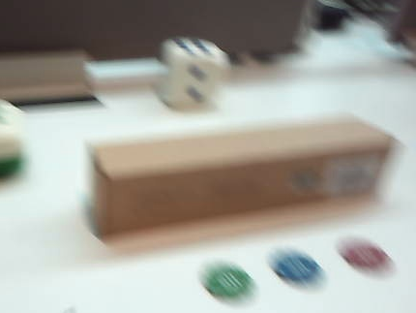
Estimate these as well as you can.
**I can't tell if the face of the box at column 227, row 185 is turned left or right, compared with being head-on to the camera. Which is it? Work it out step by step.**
Normal (right, down, forward): x=0.43, y=0.45, z=-0.78
Result: right

